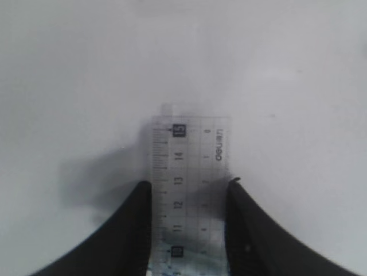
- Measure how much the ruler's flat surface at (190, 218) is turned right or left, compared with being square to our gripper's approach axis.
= Right by 5 deg.
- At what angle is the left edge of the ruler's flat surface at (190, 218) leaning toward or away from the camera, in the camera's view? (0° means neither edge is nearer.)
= Toward by 7 deg.
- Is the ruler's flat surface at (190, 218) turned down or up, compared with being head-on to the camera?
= Down.
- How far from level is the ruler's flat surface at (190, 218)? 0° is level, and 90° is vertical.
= 5 deg.
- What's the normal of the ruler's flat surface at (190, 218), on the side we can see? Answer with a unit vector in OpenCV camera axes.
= [0.08, 0.25, -0.96]
